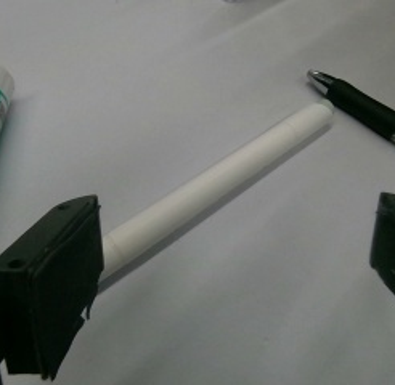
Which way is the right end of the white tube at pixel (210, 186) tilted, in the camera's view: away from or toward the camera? away
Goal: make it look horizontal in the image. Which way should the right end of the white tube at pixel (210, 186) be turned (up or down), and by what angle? turn it 34 degrees down
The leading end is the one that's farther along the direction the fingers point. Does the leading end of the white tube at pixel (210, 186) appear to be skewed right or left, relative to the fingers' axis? right
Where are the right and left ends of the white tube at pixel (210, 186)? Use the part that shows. (331, 105) and (92, 264)
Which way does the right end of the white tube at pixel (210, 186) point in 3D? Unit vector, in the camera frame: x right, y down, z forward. x=0.77, y=-0.52, z=0.37
